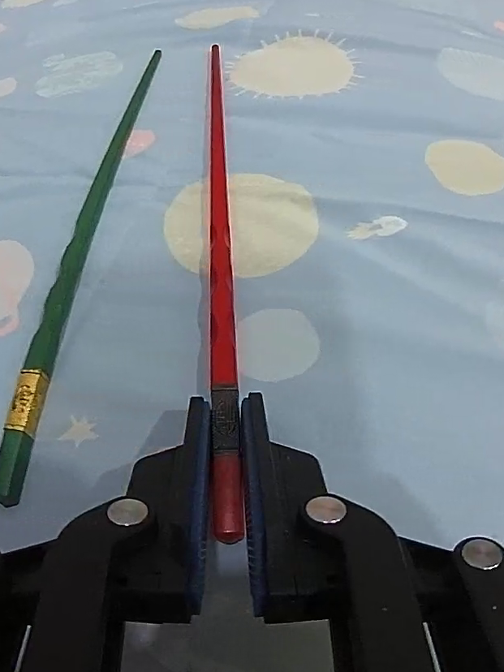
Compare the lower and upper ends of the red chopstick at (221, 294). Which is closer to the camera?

the lower end

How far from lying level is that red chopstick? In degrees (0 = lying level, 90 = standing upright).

3°

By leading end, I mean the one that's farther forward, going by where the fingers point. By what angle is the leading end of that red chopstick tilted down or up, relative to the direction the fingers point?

35° up

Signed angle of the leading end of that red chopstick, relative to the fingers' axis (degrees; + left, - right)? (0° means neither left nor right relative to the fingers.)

2

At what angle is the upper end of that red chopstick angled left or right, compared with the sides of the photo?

2° left

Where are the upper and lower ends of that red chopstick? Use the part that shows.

(214, 45) and (229, 543)

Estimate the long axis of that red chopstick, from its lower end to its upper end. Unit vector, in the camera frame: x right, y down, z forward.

(-0.06, -0.82, 0.57)

